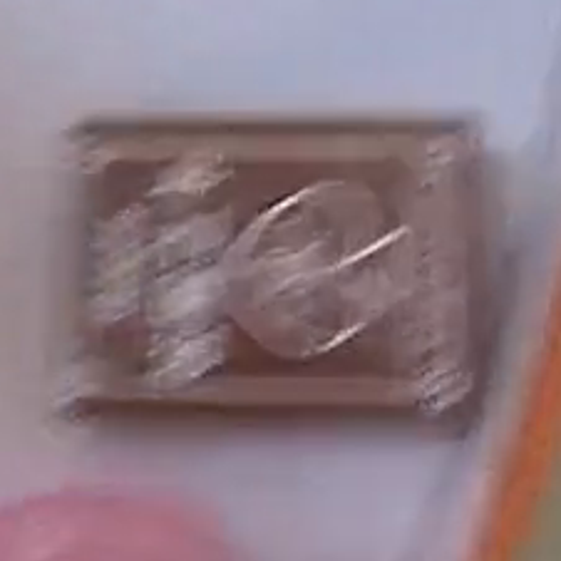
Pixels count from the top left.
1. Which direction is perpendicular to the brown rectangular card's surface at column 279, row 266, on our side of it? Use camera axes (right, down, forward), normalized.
[0.02, -0.13, -0.99]
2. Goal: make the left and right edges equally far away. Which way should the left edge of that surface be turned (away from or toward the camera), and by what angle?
Turn it 1 degree away from the camera
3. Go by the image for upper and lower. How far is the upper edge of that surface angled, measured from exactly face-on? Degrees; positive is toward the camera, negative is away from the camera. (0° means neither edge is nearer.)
-8
